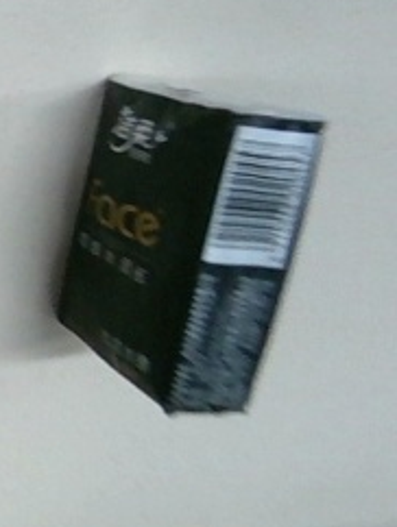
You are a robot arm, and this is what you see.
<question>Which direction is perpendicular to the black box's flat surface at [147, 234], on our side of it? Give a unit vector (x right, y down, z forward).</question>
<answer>x=-0.76, y=-0.03, z=-0.65</answer>
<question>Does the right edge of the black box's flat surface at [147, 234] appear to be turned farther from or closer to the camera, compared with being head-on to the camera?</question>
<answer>closer</answer>
